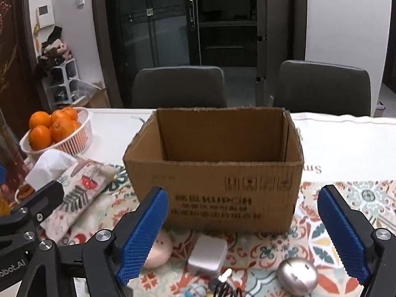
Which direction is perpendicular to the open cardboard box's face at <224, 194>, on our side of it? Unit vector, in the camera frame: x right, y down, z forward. x=-0.20, y=0.60, z=-0.78
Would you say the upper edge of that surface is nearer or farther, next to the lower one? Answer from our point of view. Nearer.
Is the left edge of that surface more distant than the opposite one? Yes.
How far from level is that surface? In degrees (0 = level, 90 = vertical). 89°.
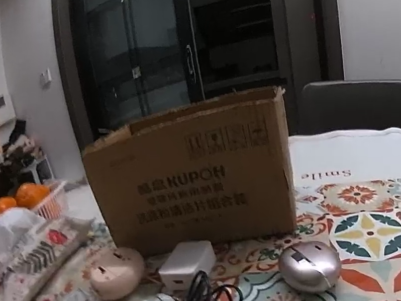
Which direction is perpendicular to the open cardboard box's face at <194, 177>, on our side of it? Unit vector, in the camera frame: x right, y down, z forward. x=-0.23, y=0.30, z=-0.93
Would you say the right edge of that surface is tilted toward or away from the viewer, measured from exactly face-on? Toward.
